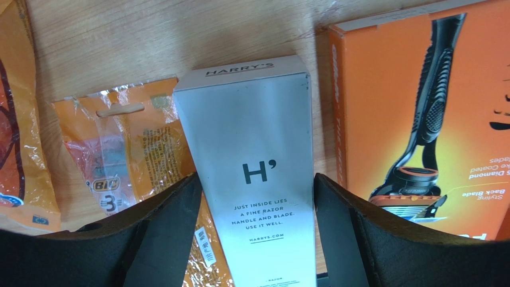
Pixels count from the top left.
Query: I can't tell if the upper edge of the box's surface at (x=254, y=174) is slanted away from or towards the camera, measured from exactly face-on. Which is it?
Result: Towards
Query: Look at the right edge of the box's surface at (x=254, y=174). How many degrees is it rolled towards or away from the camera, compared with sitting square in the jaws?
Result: Away by 3°
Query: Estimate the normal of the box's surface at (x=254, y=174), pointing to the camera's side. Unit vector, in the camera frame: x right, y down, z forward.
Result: (0.03, 0.50, -0.86)
